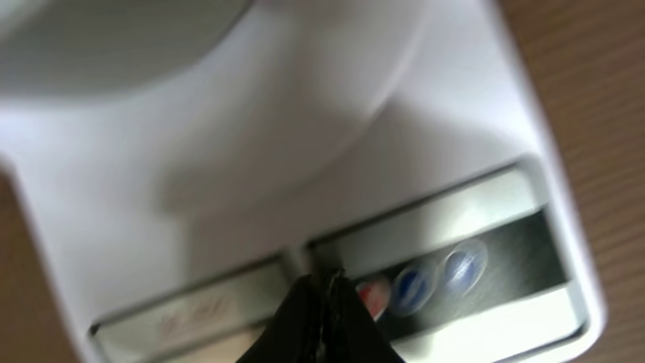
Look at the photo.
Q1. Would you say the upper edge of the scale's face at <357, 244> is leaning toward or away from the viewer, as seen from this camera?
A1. toward the viewer

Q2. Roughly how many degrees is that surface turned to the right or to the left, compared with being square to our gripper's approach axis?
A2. 3° to the left

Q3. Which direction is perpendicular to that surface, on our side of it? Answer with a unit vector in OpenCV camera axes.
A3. (-0.06, 0.09, -0.99)

